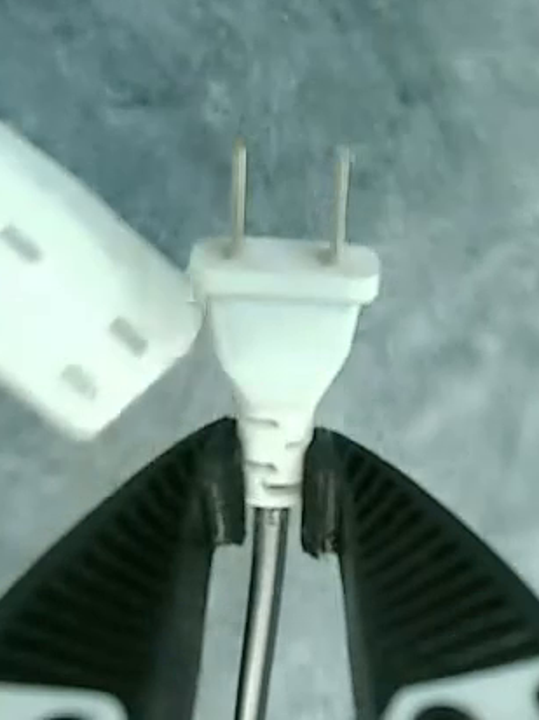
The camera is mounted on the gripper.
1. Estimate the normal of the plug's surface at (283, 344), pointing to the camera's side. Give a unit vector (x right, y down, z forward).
(-0.11, 0.57, -0.81)
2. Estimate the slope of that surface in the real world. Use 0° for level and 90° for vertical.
12 degrees.
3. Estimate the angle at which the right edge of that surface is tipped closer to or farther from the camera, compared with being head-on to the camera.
Closer to the camera by 7 degrees.
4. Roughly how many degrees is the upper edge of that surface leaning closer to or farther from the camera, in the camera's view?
Closer to the camera by 34 degrees.
